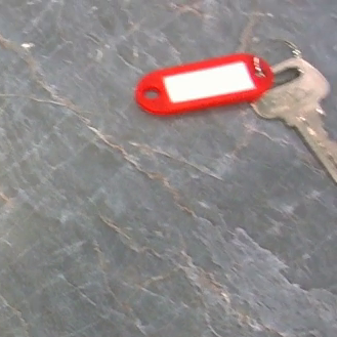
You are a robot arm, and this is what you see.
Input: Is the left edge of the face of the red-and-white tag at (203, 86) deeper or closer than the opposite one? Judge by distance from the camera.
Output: Closer.
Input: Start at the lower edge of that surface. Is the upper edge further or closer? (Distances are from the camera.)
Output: Further.
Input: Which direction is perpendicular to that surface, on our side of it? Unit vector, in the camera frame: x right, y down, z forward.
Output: x=0.21, y=-0.51, z=-0.83
